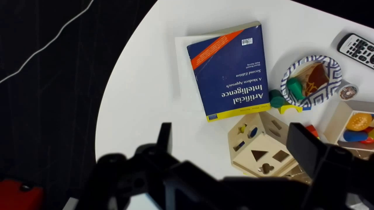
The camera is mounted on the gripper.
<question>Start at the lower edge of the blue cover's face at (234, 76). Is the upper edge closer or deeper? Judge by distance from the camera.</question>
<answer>Closer</answer>
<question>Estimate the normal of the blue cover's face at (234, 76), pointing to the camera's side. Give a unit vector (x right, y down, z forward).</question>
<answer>[-0.01, 0.53, -0.85]</answer>
